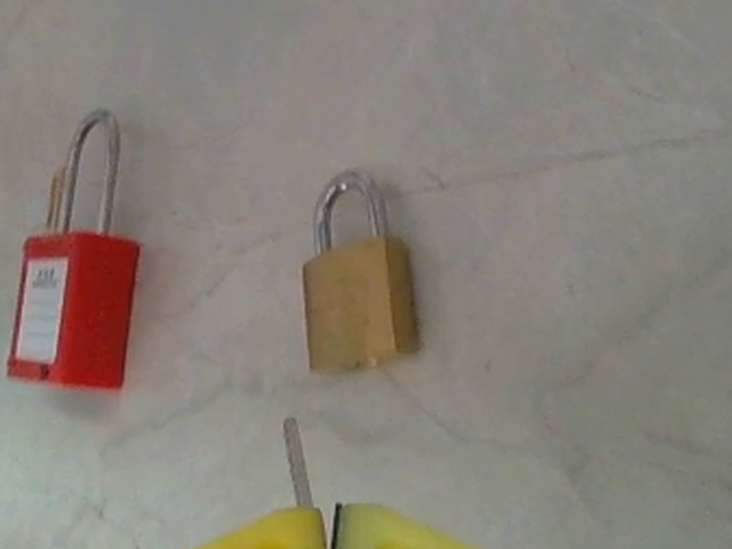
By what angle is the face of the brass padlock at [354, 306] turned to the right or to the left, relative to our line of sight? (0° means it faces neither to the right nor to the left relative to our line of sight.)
43 deg left
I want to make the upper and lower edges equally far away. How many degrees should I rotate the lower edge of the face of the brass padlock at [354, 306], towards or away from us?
turn it 8 deg away from us
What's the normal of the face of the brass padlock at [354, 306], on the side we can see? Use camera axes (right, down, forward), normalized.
x=-0.67, y=-0.13, z=-0.73
